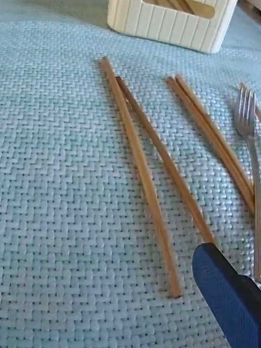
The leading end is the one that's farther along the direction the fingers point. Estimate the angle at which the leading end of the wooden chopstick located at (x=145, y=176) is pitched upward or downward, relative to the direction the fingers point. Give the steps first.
Ends: upper (x=103, y=57); lower (x=178, y=297)
Axis, lower to upper (right, down, forward): [-0.22, -0.79, 0.57]
Fingers: [-0.21, -0.30, 0.93]
Result: 35° up
